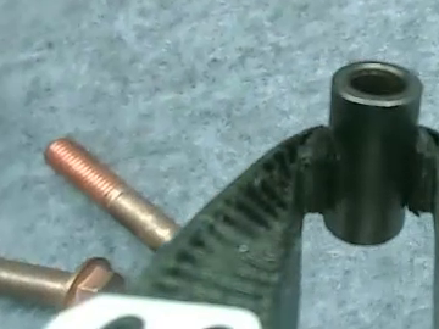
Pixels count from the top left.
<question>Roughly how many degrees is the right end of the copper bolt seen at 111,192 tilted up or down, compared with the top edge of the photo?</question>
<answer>down by 39°</answer>
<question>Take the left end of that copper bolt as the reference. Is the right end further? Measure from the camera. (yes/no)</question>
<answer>no</answer>
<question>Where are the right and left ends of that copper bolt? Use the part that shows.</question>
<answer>169,240 and 51,143</answer>
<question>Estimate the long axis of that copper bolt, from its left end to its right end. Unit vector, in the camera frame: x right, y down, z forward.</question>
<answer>(0.74, 0.59, -0.34)</answer>
